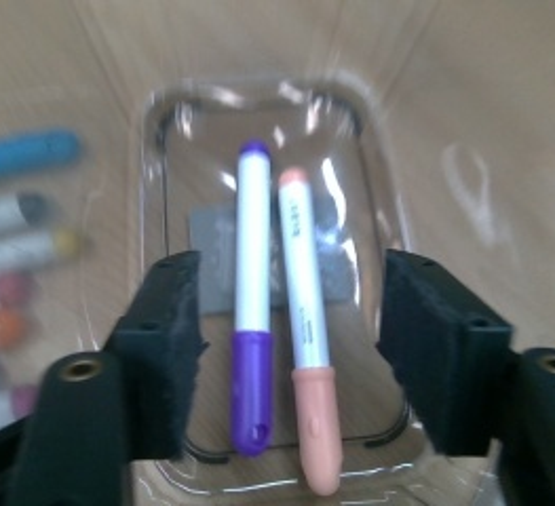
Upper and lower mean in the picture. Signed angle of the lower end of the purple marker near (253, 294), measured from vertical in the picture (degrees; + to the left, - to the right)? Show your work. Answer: Ends: lower (252, 454); upper (253, 142)
Result: 0
